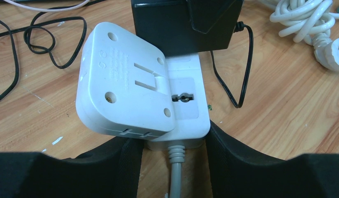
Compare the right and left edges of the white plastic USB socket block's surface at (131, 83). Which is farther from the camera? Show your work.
Normal (right, down, forward): (0.62, -0.45, -0.64)
Result: right
